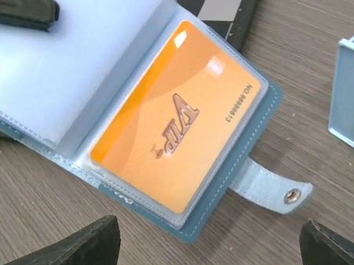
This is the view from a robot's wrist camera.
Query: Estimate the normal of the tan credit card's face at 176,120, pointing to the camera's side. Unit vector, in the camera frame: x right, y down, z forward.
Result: [0.22, -0.07, -0.97]
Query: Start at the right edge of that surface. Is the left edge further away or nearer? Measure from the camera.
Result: Nearer
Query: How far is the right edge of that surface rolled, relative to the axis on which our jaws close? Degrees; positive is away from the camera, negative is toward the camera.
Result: 19
